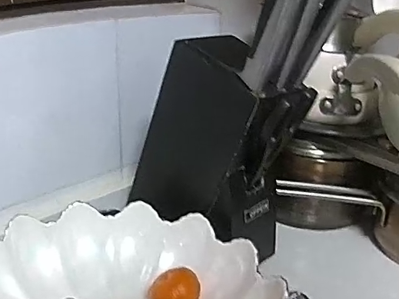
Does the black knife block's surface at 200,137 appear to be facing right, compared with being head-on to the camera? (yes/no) No
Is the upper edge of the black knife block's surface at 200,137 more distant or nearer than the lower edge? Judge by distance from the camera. Nearer
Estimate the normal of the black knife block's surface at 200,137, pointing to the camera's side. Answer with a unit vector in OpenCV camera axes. [-0.66, 0.22, -0.71]
